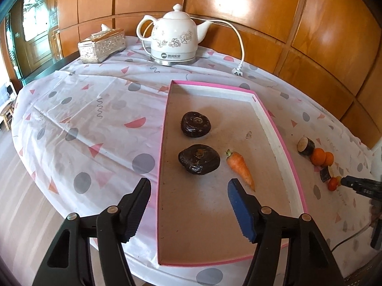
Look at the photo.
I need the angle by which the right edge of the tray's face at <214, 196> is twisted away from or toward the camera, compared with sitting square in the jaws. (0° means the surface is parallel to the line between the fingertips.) 6° away
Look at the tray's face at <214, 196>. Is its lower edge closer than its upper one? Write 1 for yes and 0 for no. 1
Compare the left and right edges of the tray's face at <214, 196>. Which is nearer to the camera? Left
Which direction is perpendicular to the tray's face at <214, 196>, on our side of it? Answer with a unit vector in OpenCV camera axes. x=0.13, y=-0.61, z=-0.78
